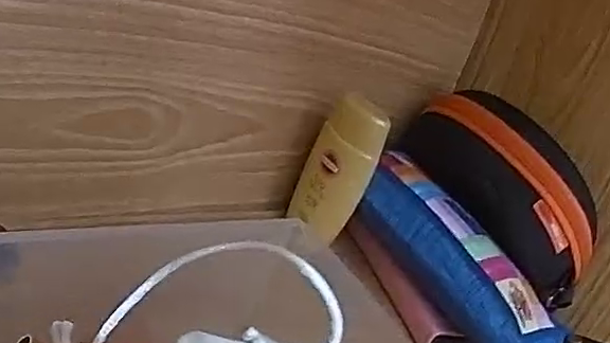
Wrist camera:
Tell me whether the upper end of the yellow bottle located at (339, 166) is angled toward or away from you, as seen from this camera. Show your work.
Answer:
Ends: upper (369, 101); lower (306, 231)
Axis, lower to upper (right, down, forward): (0.42, -0.84, -0.36)
Result: toward
